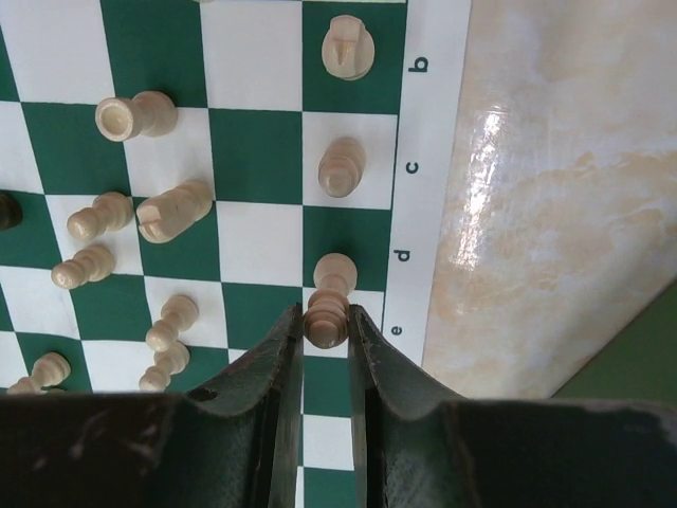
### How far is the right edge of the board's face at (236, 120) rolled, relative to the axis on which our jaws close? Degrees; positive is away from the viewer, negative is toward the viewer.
-4

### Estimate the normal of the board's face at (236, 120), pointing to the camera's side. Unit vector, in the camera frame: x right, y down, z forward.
(-0.07, 0.37, -0.93)

